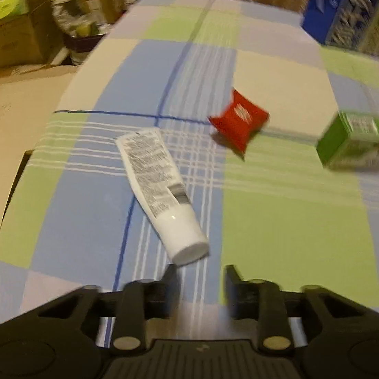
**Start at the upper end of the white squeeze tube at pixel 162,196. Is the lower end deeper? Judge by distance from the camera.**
no

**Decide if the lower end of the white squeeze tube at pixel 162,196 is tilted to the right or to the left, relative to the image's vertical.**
to the right

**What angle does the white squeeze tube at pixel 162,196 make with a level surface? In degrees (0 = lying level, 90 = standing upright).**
6°

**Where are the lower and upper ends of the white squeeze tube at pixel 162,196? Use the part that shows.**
191,263 and 135,129

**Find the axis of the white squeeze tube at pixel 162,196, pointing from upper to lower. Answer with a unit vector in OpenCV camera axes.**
x=0.38, y=0.76, z=-0.54

